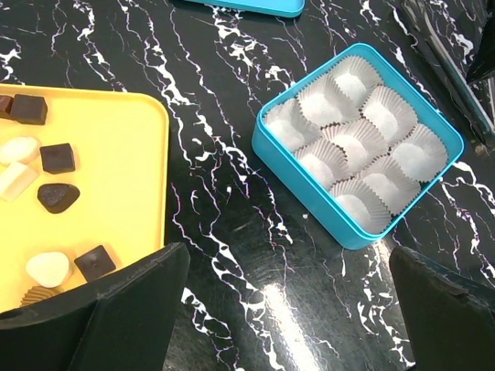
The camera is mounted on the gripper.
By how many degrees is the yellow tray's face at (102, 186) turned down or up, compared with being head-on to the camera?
up by 21°
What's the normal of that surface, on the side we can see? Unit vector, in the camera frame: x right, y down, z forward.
(0.10, -0.36, -0.93)
